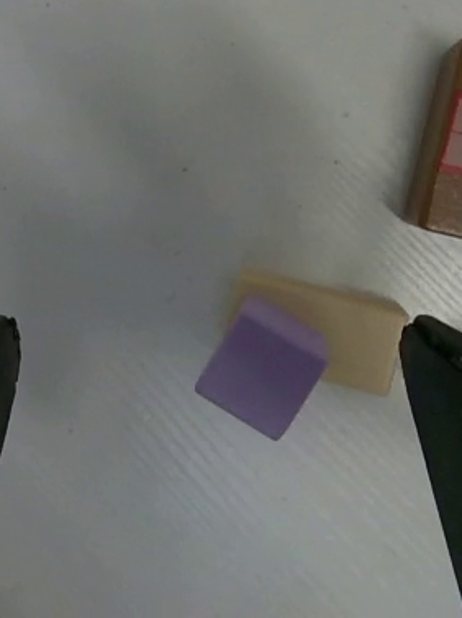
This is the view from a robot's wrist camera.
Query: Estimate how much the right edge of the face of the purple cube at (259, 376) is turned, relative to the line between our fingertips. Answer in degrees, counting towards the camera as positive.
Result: 11
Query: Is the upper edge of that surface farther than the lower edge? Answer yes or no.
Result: no
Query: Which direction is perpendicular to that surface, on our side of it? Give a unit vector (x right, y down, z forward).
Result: x=-0.17, y=0.18, z=-0.97
